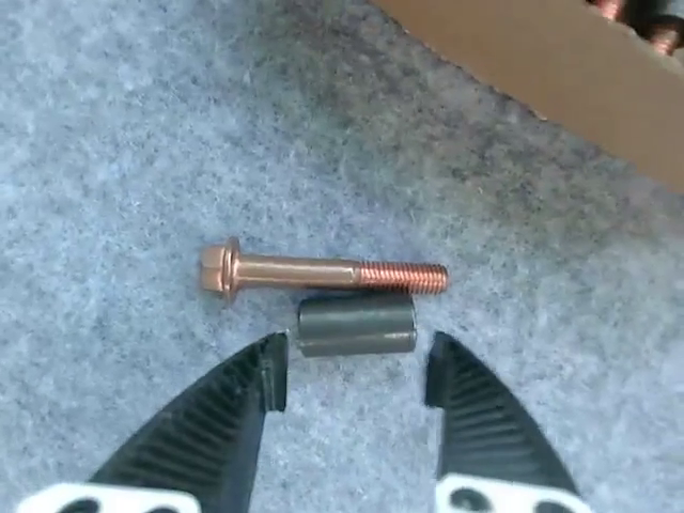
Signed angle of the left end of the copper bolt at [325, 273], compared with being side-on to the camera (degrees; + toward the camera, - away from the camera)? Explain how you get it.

Ends: left [199, 268]; right [448, 279]
Axis, right to left (right, down, forward): x=-1.00, y=-0.04, z=-0.01
Result: -2

